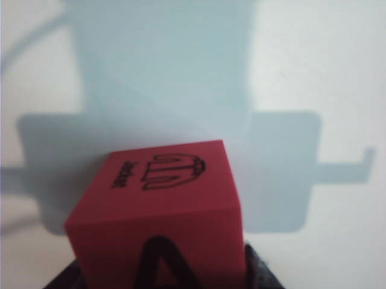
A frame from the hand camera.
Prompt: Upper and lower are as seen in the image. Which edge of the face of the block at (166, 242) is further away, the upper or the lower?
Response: Lower

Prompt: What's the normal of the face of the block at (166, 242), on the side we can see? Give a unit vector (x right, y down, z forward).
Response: [0.04, 0.35, -0.94]

